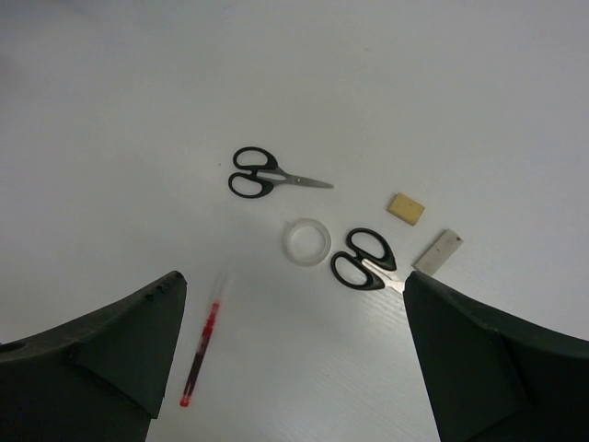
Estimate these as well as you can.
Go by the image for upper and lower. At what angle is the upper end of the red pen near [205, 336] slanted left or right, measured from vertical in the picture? 18° right.
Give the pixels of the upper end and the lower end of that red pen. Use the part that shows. [225, 273] and [183, 406]
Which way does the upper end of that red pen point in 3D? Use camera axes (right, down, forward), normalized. (0.28, -0.95, 0.14)
